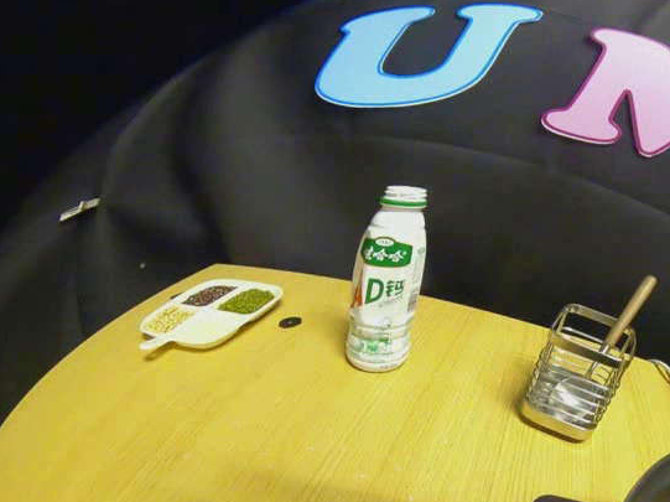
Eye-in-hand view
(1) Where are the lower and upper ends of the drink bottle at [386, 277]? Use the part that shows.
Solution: [373, 372] and [408, 185]
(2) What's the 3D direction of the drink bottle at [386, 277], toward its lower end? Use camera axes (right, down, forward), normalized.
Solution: [-0.08, 0.99, 0.14]
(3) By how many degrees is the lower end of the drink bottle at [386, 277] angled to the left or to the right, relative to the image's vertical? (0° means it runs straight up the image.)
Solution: 11° to the left.
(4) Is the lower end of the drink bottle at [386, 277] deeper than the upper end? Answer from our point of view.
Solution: Yes.
